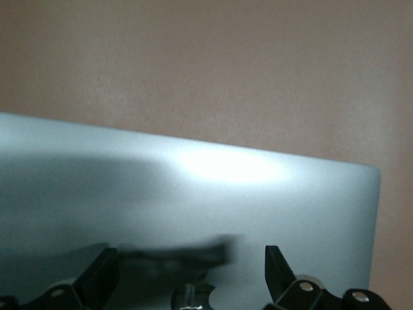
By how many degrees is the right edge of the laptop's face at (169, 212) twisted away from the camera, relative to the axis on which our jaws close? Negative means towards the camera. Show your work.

Normal (right, down, forward): x=0.25, y=-0.01, z=-0.97
Line between the fingertips: x=1.00, y=-0.02, z=-0.01
Result: 15

